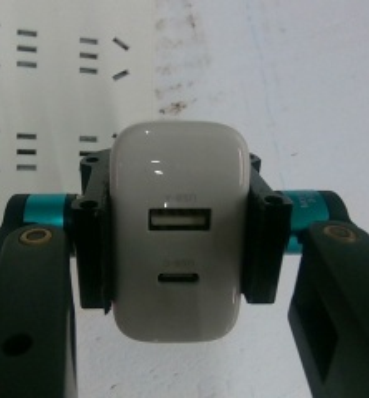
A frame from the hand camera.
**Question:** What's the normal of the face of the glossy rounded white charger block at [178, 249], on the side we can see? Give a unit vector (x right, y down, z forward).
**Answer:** x=0.09, y=0.25, z=-0.96

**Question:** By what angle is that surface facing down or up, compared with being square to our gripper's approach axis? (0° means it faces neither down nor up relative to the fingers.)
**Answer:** 4° up

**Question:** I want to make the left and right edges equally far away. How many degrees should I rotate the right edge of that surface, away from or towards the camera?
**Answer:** turn it 5° towards the camera

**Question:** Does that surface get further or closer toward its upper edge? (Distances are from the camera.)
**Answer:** closer

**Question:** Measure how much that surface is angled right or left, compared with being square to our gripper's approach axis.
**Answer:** 2° left

